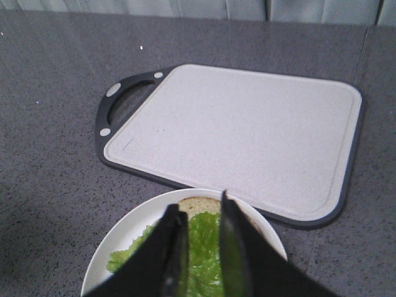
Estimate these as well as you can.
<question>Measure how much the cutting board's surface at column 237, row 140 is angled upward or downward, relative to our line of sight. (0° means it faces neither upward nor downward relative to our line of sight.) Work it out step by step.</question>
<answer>Normal (right, down, forward): [-0.16, -0.69, -0.71]
Result: 45° up</answer>
